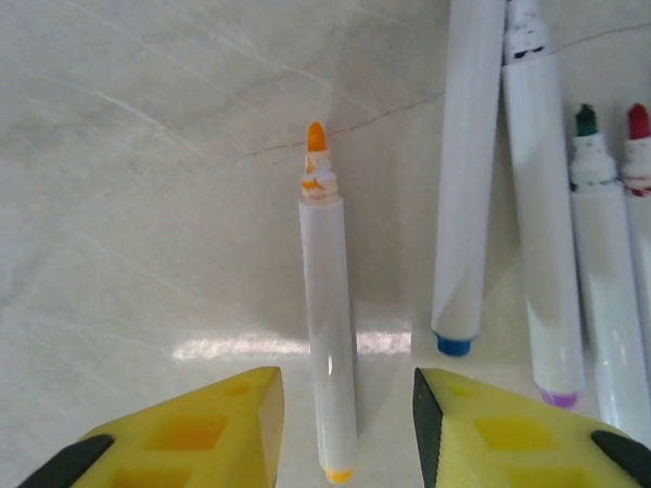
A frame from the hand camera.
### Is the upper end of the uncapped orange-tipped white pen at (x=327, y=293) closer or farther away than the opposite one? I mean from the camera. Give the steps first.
Ends: upper (x=314, y=121); lower (x=342, y=484)
Axis, lower to upper (right, down, forward): [-0.07, -0.93, -0.35]
Result: Closer

